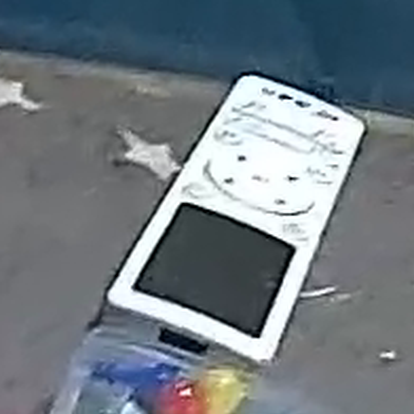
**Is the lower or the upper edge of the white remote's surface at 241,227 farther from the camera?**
upper

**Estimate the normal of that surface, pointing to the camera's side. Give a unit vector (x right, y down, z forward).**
(0.30, -0.82, -0.49)

